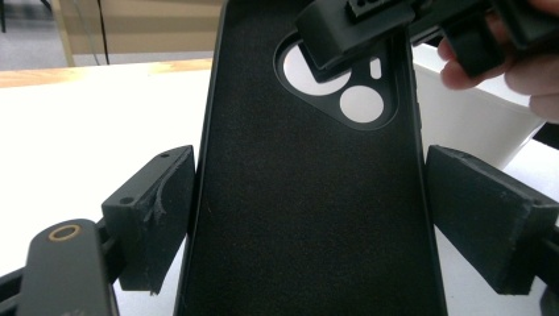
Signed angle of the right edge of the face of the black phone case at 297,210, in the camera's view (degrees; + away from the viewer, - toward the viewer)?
3
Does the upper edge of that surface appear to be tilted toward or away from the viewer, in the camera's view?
Away from the viewer.
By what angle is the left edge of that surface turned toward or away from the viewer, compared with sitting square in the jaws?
0 degrees.
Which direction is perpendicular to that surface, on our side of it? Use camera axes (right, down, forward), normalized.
[0.00, -0.45, -0.89]
